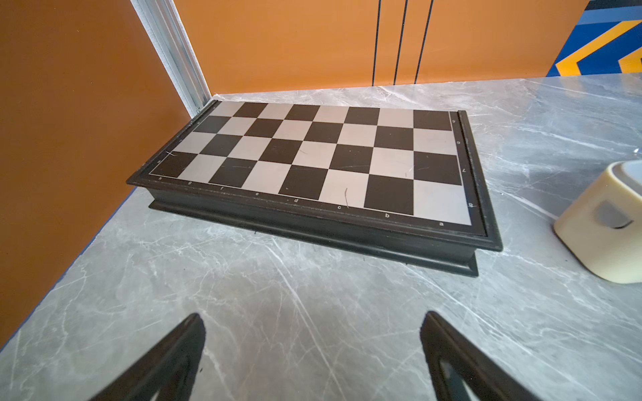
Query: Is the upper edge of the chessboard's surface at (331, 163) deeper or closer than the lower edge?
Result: deeper
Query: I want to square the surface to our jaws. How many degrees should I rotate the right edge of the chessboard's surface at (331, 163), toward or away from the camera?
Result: turn it 5° away from the camera
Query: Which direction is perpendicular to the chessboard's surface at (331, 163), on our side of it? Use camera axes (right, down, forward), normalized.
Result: x=-0.07, y=-0.66, z=-0.75
